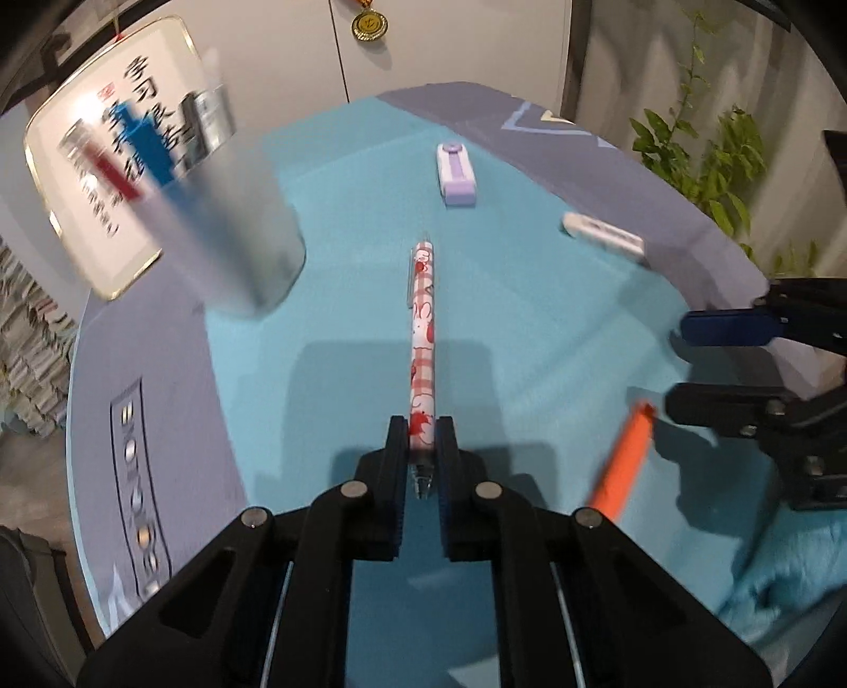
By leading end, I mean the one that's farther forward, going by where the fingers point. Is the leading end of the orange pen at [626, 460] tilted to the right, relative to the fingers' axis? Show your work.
Ends: upper [647, 402]; lower [600, 517]
Axis, lower to upper (right, down, forward): x=0.61, y=-0.66, z=0.43
Fingers: x=-0.01, y=-0.26, z=0.97
Result: Yes.
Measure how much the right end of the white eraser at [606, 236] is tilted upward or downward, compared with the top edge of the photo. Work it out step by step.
Ends: right [650, 255]; left [562, 219]
Result: 22 degrees down.
